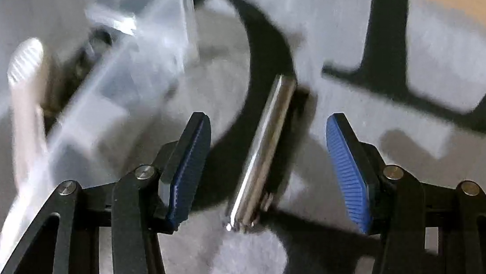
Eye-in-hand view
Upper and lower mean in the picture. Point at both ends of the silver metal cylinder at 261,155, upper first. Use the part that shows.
286,76 and 235,232
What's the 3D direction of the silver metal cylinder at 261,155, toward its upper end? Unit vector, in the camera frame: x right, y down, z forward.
[0.32, -0.90, 0.30]
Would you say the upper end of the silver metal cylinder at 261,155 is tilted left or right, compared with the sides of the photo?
Right.
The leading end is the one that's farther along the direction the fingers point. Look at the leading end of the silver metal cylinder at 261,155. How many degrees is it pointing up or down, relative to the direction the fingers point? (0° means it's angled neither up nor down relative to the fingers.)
Up by 38°.
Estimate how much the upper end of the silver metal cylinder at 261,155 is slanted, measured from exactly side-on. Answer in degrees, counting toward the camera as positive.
-17
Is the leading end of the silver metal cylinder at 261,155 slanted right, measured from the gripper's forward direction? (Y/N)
Y
